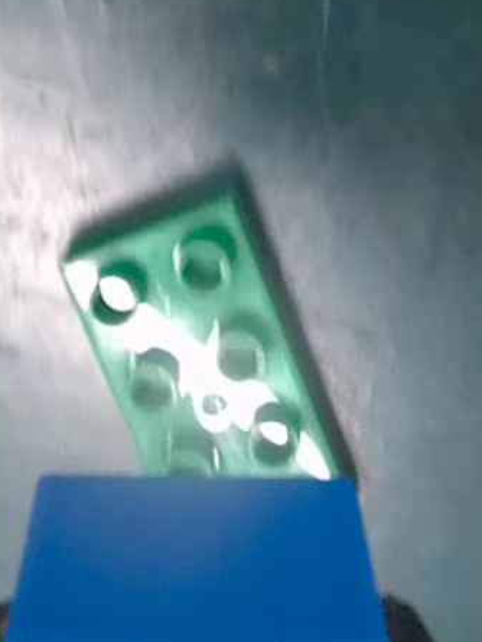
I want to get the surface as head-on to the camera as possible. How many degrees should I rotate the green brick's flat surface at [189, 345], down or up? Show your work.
Normal (right, down, forward): x=-0.04, y=0.50, z=-0.86
Result: turn it up by 32°
